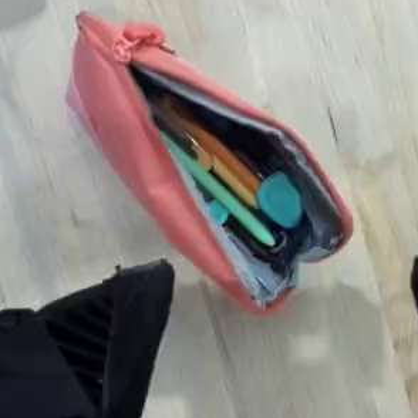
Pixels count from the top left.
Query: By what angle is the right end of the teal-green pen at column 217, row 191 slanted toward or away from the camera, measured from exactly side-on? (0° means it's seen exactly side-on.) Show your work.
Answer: Ends: right column 274, row 244; left column 158, row 134
Axis, left to right (right, down, forward): (0.73, 0.69, 0.03)
Result: 1 degree away
